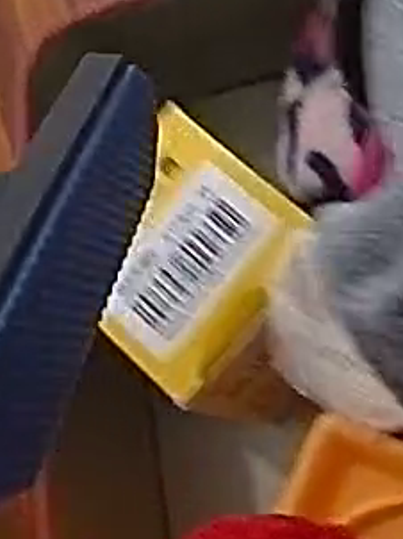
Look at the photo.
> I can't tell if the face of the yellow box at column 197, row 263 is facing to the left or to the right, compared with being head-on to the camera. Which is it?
left
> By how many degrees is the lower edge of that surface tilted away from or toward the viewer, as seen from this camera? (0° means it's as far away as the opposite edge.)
toward by 11 deg
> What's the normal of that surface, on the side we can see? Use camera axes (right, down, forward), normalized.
[-0.41, -0.17, -0.89]
